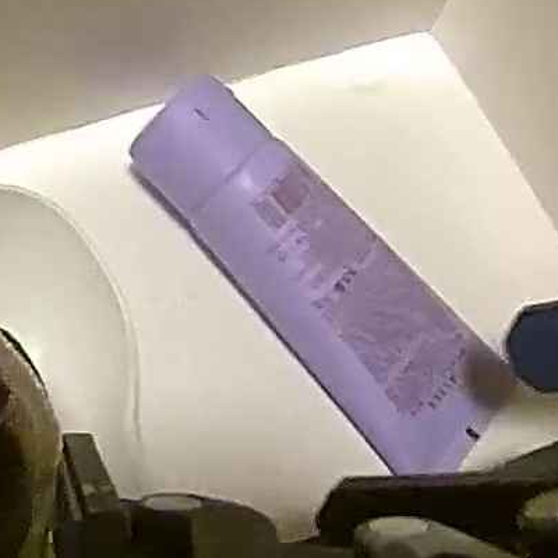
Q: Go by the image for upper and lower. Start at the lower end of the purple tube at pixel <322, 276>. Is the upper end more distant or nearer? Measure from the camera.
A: nearer
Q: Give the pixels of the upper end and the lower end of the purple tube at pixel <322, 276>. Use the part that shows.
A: <162, 106> and <476, 449>
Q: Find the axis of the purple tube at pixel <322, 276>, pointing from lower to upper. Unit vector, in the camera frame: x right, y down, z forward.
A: x=-0.68, y=-0.72, z=-0.15
